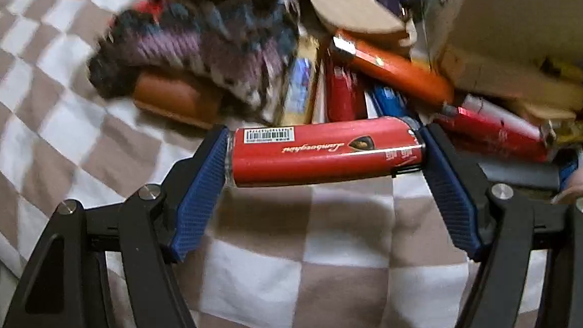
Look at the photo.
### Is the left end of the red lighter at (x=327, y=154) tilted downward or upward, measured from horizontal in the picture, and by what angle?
Down by 6 degrees.

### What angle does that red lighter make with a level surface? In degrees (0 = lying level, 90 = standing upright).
6 degrees.

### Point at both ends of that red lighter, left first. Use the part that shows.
(x=229, y=160) and (x=424, y=140)

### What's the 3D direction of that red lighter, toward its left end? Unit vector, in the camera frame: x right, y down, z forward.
[-1.00, 0.08, 0.01]

